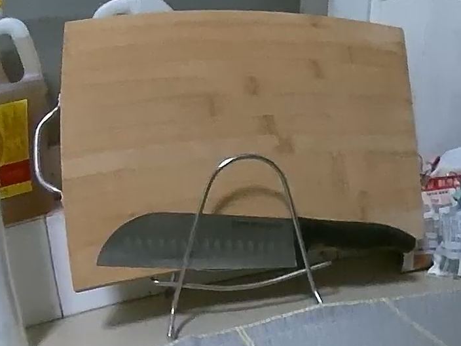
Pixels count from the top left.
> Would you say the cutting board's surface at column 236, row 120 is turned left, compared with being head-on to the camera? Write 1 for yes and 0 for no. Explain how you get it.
Normal (right, down, forward): [0.24, -0.20, -0.95]
Result: 0
